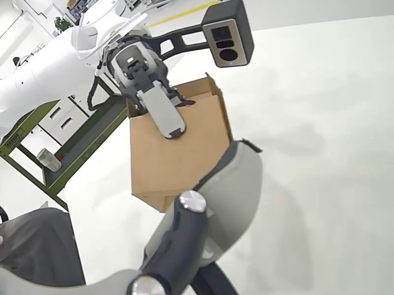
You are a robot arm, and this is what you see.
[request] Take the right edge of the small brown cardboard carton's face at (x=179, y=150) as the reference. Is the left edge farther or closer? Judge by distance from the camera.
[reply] farther
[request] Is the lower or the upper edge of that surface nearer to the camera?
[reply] the lower edge
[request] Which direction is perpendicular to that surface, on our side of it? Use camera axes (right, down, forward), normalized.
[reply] x=-0.16, y=-0.38, z=-0.91
